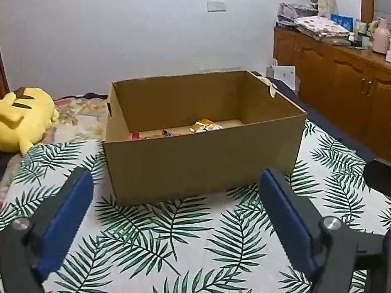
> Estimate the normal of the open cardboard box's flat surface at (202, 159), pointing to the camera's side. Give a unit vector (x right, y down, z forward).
x=0.26, y=0.58, z=-0.78
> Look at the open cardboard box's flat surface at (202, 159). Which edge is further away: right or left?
The right edge.
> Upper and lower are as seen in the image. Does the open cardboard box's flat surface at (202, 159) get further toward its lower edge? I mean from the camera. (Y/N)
Y
